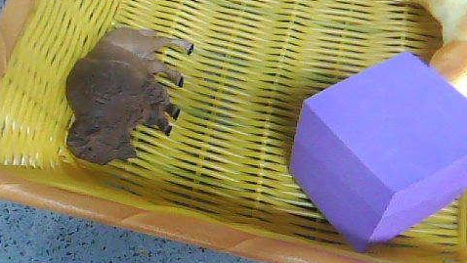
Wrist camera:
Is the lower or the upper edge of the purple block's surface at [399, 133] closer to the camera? lower
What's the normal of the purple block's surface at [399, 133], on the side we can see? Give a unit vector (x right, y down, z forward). x=0.02, y=-0.62, z=-0.79
